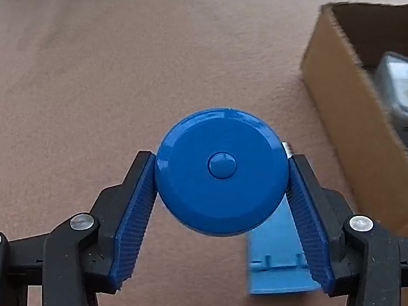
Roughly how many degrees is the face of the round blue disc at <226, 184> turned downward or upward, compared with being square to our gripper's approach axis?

37 degrees up.

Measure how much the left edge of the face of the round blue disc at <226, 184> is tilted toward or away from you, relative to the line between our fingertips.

0 degrees.

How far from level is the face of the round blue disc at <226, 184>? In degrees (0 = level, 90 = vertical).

23 degrees.

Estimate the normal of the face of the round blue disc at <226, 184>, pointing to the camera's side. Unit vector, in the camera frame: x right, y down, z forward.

(-0.04, -0.13, -0.99)

